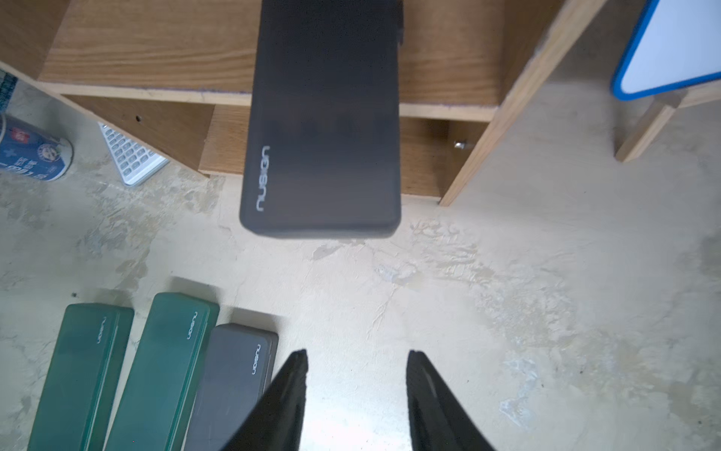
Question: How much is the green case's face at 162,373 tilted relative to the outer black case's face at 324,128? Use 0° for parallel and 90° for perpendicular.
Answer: 1°

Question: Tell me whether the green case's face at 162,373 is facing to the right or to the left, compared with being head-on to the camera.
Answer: left

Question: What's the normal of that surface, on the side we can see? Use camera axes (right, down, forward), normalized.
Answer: x=-0.10, y=-0.19, z=-0.98

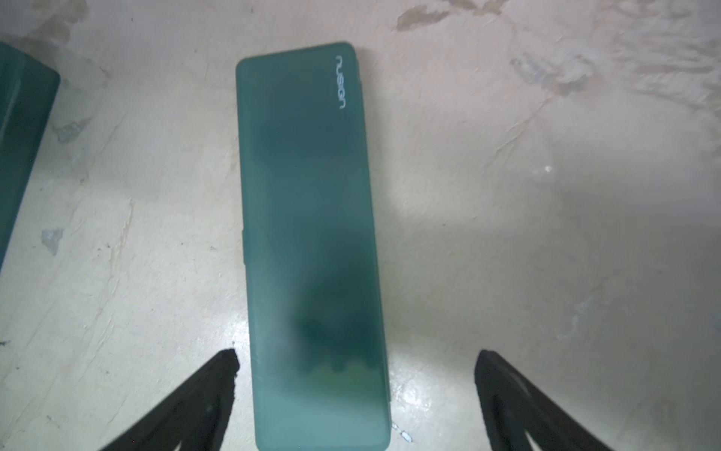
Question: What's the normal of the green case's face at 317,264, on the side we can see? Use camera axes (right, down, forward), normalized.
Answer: x=-0.07, y=-0.06, z=-1.00

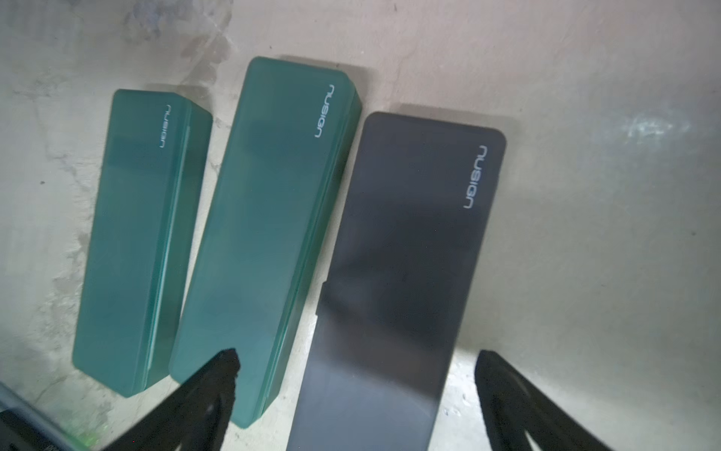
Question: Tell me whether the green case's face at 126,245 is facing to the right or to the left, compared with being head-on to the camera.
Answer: left

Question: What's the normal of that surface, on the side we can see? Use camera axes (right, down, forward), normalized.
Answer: x=-0.23, y=-0.03, z=-0.97

